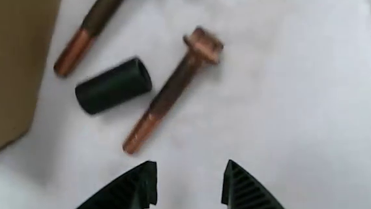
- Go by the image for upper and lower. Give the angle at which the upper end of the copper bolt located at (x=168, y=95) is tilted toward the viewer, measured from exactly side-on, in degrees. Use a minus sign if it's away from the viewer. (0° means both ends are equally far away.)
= 17
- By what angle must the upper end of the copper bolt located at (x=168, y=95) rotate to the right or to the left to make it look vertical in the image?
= Turn it 36° to the left.
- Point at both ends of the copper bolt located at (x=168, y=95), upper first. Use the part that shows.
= (x=212, y=34) and (x=126, y=153)
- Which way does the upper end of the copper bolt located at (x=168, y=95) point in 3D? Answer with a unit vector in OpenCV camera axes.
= x=0.58, y=-0.77, z=-0.27
